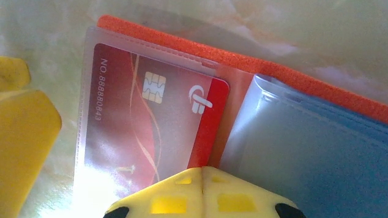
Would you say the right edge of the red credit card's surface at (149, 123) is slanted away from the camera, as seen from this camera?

No.

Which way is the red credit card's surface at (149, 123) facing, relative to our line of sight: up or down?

Down.

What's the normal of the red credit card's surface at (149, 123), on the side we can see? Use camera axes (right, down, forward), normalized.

x=-0.24, y=0.36, z=-0.90

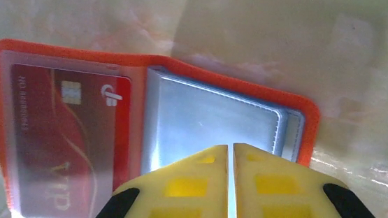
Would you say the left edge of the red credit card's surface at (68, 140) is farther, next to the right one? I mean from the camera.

Yes.

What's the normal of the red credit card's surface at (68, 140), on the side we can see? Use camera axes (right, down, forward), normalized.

x=-0.11, y=0.46, z=-0.88

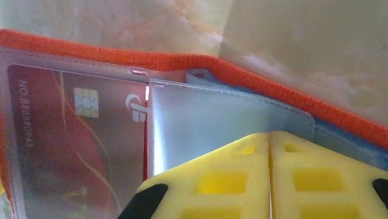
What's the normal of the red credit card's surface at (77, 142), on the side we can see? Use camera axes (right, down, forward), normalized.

x=-0.31, y=0.53, z=-0.79

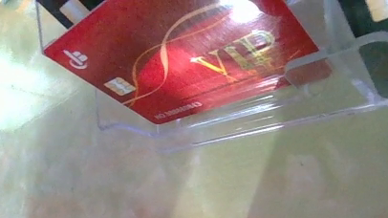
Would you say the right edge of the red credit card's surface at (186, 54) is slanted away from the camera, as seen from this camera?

No.

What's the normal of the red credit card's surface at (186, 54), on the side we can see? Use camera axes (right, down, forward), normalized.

x=-0.22, y=0.85, z=-0.49

